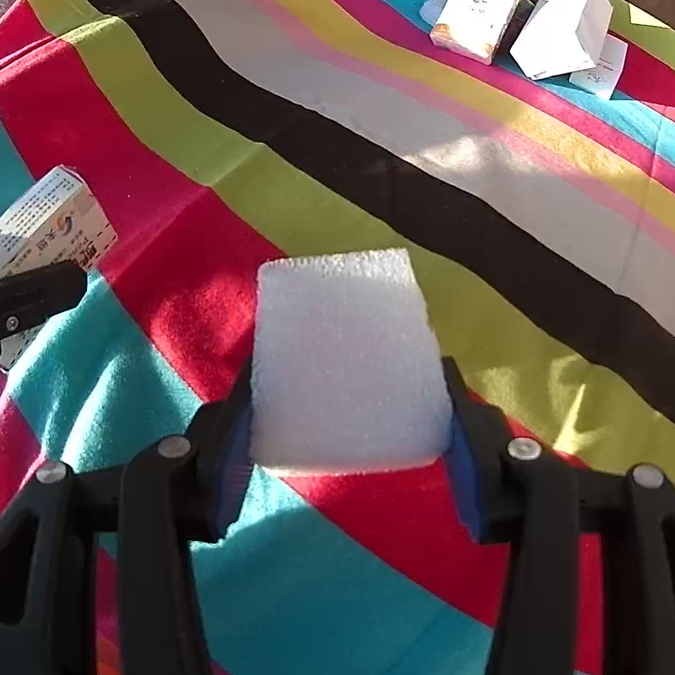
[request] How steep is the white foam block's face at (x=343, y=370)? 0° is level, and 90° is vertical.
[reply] 9 degrees
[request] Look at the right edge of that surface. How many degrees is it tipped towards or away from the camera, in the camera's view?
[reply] Towards by 6 degrees
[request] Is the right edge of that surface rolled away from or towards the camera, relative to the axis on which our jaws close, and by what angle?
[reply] Towards by 5 degrees
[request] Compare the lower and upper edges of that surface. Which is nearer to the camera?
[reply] Lower
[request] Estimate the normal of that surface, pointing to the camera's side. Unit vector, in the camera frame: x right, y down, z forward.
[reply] x=-0.11, y=-0.43, z=-0.89
